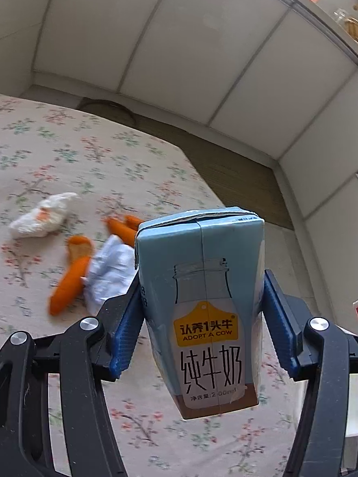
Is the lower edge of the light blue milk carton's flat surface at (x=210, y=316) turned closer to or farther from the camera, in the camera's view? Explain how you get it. Normal (right, down, forward): (0.03, 0.27, -0.96)
Result: farther from the camera
